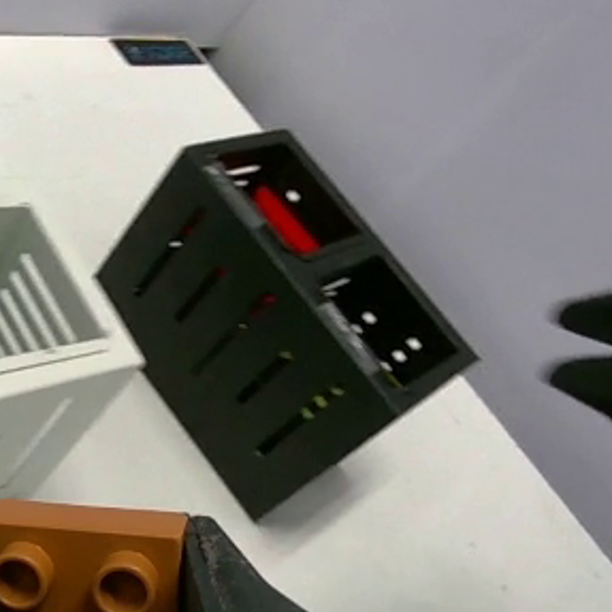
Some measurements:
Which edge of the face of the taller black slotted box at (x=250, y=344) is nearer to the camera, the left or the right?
right
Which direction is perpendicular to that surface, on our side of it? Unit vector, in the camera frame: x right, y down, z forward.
(-0.51, 0.22, -0.83)
